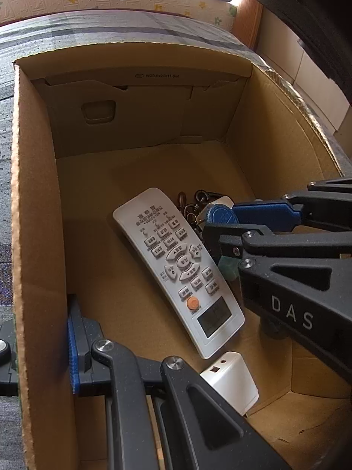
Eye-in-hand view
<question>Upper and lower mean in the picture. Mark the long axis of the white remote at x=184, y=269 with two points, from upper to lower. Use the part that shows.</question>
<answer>x=132, y=195 and x=225, y=347</answer>
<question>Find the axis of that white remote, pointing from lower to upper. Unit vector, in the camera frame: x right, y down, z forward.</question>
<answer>x=-0.59, y=-0.81, z=0.05</answer>
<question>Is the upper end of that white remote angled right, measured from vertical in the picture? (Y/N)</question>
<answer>N</answer>
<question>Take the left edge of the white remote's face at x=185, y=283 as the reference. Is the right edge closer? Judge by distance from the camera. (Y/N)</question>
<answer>N</answer>
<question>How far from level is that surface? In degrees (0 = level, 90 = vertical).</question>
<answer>7°</answer>
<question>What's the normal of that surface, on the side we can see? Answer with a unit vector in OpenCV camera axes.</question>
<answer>x=0.34, y=-0.31, z=-0.89</answer>
